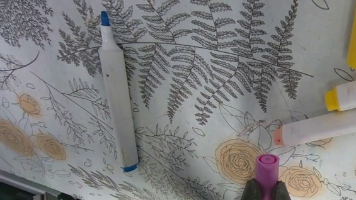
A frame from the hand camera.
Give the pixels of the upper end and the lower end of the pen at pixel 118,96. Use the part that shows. 103,11 and 131,171
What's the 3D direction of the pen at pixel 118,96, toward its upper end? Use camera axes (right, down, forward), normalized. (0.00, -0.88, -0.47)
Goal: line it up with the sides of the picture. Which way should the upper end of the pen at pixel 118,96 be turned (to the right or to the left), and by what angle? Turn it to the right by 10 deg.
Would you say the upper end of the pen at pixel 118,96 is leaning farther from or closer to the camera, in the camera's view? Closer to the camera.
